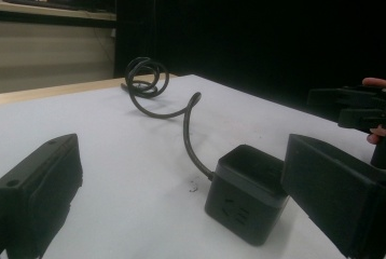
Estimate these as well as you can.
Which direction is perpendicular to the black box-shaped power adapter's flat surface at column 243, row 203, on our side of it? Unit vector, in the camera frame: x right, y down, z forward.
x=-0.55, y=0.23, z=-0.80
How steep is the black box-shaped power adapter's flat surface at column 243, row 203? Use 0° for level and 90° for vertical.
88°.
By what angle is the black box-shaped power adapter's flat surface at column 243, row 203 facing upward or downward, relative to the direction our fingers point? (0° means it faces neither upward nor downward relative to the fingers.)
Down by 1°.
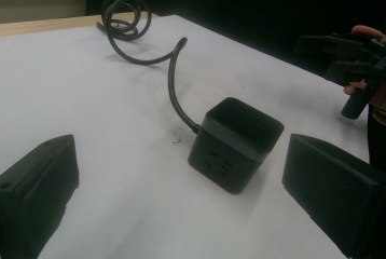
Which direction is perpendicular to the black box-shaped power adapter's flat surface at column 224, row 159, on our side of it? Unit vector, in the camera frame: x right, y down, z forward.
x=-0.49, y=0.39, z=-0.78
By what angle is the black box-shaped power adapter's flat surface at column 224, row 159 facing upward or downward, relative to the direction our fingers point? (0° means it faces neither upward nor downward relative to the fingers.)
Down by 12°.
